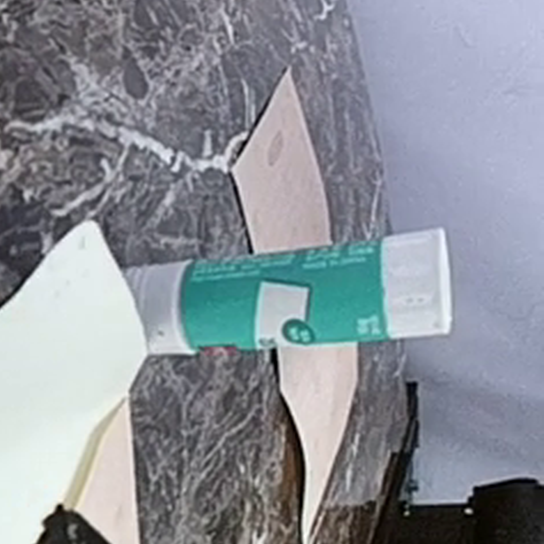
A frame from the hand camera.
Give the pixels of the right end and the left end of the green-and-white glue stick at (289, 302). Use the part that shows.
(449, 281) and (128, 317)
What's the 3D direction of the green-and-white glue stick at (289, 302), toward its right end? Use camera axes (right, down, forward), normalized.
(0.95, -0.10, -0.29)
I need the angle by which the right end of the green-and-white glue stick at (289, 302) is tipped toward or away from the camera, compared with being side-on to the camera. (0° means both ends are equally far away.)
16° toward the camera
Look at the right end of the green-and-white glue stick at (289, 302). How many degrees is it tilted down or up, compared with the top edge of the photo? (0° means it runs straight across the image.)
6° up
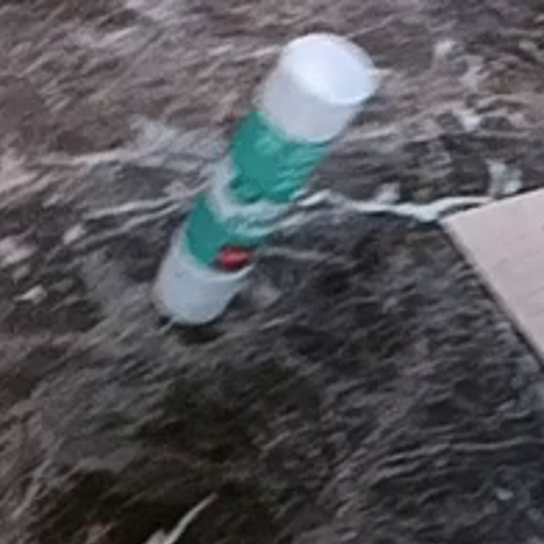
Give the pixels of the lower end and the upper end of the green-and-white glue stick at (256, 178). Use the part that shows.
(173, 320) and (351, 43)
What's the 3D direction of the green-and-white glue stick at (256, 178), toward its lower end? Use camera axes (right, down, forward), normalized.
(-0.41, 0.61, 0.67)
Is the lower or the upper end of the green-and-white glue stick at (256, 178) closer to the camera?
the upper end
